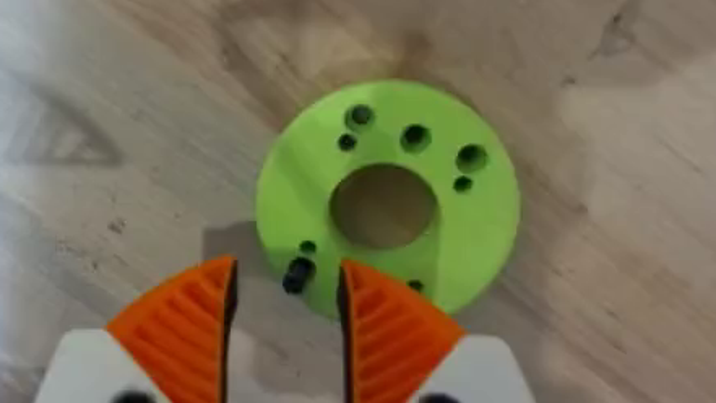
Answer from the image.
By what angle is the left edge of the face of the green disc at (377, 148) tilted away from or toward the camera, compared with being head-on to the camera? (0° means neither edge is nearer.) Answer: toward the camera by 4 degrees
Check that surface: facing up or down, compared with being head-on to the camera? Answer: down
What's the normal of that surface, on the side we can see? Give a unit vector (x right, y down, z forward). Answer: [0.04, 0.32, -0.95]
